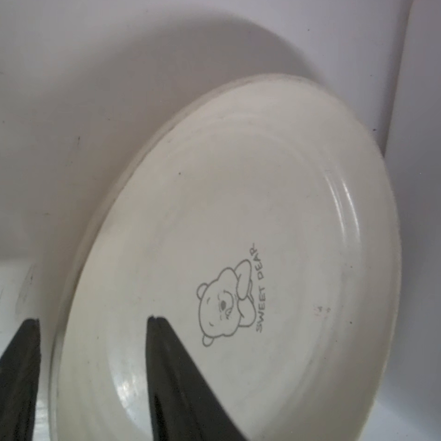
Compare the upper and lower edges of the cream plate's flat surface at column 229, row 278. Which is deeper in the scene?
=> lower
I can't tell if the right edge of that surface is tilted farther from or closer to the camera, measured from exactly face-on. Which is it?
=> farther
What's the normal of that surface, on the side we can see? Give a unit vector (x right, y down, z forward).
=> [0.68, 0.23, -0.70]
